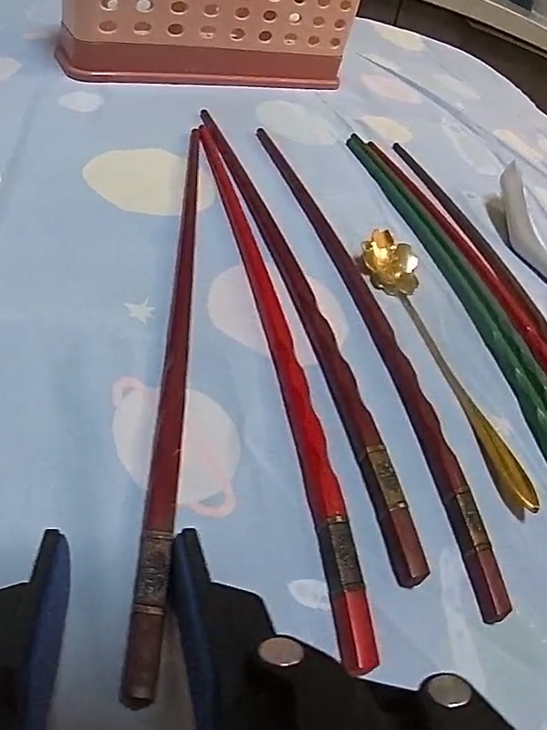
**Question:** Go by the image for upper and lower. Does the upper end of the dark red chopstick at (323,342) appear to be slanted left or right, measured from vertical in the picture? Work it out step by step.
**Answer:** Ends: upper (202,111); lower (416,585)
Result: left

